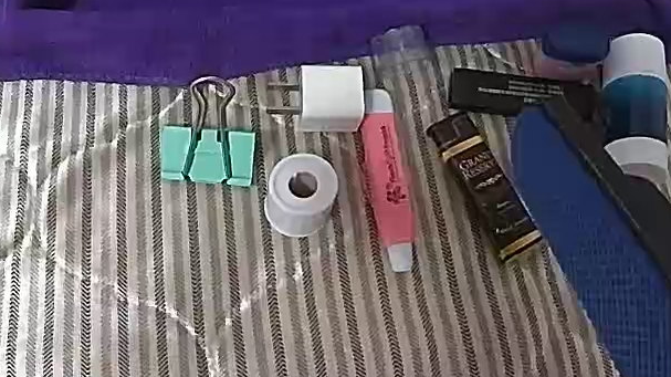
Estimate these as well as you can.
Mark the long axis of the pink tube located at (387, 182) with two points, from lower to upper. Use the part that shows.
(401, 273) and (371, 89)

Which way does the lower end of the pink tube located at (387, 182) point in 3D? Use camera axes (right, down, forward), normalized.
[0.14, 0.95, -0.27]

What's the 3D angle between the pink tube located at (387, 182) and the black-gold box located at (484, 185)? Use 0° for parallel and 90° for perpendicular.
17 degrees

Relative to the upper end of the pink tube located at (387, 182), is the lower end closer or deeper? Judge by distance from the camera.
closer

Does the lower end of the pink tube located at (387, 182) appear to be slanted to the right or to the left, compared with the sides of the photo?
right

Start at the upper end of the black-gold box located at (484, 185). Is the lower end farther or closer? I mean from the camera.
closer

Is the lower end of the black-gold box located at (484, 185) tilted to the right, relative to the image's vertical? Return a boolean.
true

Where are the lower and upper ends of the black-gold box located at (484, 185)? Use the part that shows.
(522, 253) and (445, 116)

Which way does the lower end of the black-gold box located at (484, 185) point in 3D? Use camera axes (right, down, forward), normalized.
[0.41, 0.87, -0.26]

